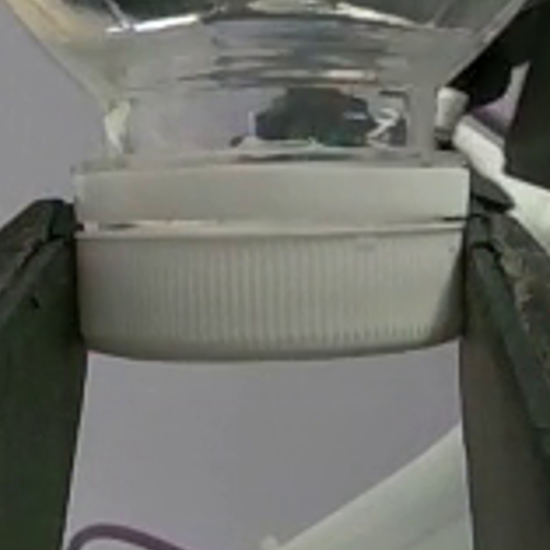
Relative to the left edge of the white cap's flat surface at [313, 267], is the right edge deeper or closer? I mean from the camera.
Deeper.

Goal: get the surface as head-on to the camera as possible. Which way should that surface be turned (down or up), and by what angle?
Turn it 6 degrees up.

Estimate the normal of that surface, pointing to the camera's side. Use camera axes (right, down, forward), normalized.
[0.16, 0.10, -0.98]

